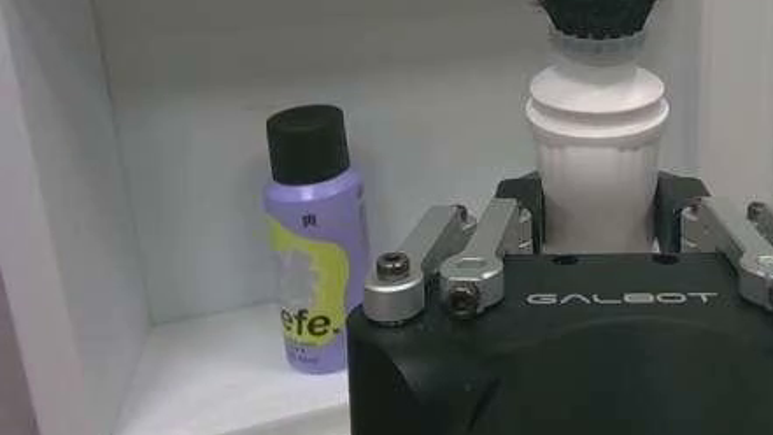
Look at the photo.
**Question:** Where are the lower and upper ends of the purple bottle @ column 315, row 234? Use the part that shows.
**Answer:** column 321, row 373 and column 309, row 105

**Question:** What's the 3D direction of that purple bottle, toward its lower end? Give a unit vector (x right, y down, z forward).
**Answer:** [0.06, 0.94, 0.34]

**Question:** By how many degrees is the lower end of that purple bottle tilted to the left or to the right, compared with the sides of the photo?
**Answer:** Right by 3°.

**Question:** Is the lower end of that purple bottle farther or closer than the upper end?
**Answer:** Farther.

